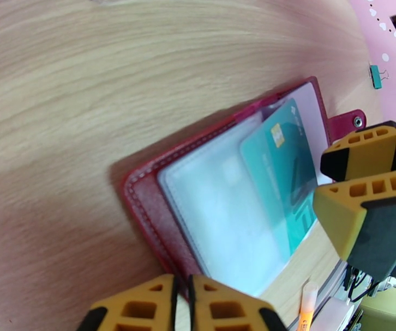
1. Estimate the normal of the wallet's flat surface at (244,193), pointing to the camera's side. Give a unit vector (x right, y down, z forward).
(0.55, 0.01, -0.84)
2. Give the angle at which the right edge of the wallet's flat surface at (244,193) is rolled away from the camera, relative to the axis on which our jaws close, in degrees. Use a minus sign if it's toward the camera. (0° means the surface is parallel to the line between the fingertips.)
28
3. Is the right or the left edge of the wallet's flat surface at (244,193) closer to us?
Left.
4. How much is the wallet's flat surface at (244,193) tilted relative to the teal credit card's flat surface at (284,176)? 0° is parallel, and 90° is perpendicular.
1 deg.
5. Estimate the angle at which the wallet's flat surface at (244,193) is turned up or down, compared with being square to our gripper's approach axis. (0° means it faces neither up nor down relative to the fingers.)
Up by 26 deg.
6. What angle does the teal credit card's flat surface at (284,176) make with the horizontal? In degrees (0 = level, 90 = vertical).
3 deg.
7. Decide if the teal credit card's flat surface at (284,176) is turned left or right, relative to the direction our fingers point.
Right.
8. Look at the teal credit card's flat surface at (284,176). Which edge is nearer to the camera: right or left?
Left.
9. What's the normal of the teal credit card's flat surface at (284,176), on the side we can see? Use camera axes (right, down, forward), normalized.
(0.56, 0.01, -0.83)
